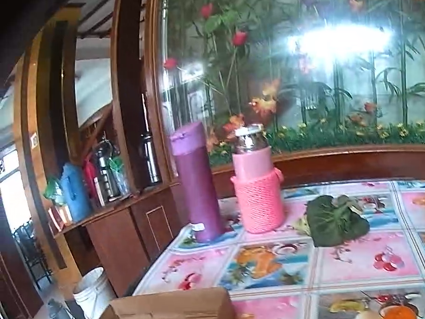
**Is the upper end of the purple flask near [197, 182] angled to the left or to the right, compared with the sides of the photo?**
left

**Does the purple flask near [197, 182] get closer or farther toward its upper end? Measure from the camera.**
closer

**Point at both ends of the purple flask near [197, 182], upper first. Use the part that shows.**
[185, 124] and [213, 240]

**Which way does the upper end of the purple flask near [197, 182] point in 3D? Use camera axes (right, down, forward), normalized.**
(-0.25, -0.96, -0.11)

